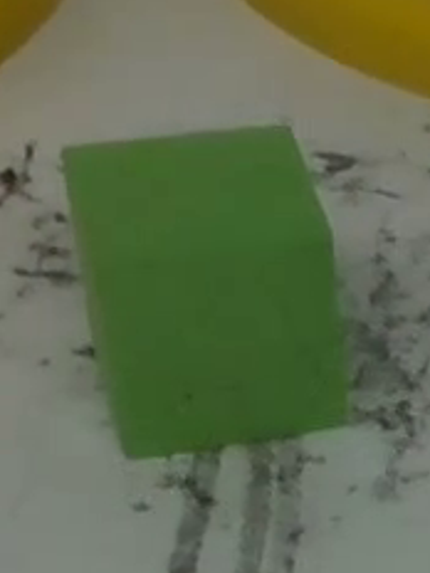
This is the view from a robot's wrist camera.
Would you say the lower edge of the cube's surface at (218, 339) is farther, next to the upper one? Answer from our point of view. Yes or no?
yes
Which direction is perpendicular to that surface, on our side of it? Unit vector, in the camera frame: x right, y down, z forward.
[0.11, 0.53, -0.84]
